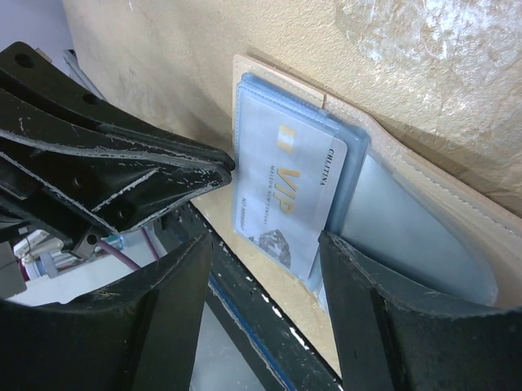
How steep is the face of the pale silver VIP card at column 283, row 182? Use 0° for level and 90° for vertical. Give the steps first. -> Normal (right, down, forward): [-0.72, 0.39, -0.58]
Up: [-0.80, 0.31, -0.52]
Result: 8°
